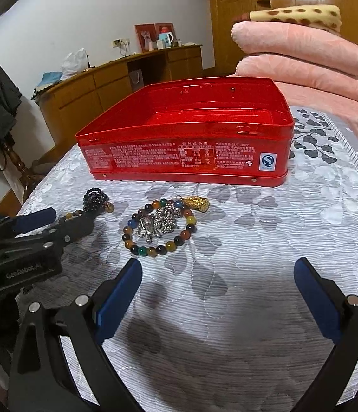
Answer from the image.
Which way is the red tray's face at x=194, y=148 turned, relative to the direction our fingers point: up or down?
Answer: down
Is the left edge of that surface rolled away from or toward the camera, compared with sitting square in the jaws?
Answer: away
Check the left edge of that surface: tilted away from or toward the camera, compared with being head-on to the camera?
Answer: away
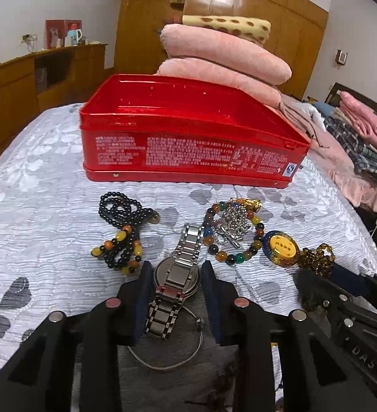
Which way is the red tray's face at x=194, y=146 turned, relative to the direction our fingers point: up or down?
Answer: down
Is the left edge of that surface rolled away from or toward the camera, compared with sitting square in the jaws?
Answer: toward
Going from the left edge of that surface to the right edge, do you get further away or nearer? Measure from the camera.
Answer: further away
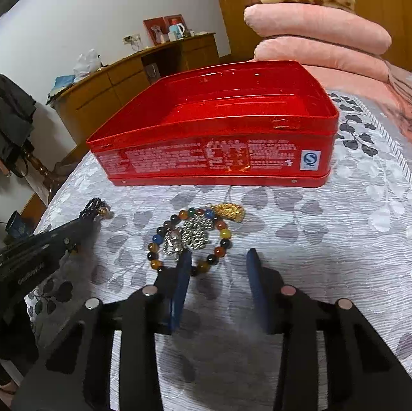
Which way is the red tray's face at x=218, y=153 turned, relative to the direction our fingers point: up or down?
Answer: down
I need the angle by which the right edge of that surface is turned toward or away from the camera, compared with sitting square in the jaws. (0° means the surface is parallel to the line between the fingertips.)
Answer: toward by 11°
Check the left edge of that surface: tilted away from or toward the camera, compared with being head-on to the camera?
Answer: away
